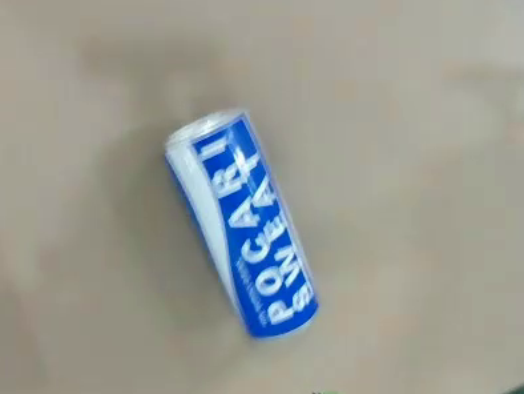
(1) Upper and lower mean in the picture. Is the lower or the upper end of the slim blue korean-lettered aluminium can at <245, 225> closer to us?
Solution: Upper.
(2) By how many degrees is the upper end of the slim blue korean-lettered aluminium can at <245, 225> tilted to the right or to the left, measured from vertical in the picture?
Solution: Left by 22 degrees.
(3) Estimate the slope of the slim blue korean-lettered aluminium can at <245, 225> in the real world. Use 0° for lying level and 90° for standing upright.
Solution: 0 degrees.
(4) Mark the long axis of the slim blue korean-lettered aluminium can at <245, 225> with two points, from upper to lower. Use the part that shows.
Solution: <200, 119> and <287, 333>
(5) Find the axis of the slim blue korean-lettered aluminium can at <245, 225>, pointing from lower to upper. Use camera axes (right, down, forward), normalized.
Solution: (-0.35, -0.90, -0.26)
